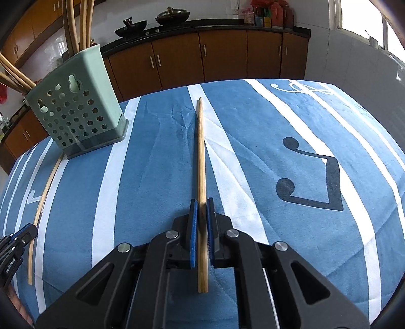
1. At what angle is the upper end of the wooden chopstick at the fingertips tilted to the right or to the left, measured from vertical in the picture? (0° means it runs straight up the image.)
1 degree left
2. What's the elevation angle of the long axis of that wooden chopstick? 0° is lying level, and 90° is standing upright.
0 degrees
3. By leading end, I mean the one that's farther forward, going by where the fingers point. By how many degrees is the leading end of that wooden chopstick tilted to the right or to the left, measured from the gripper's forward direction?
1 degree left
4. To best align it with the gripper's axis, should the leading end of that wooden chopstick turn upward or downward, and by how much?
turn it 35 degrees down
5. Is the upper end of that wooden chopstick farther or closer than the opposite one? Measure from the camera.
farther
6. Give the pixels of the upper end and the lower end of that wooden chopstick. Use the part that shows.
<200, 97> and <203, 292>
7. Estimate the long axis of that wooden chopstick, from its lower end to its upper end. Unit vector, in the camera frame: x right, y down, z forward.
(-0.02, -0.76, 0.64)
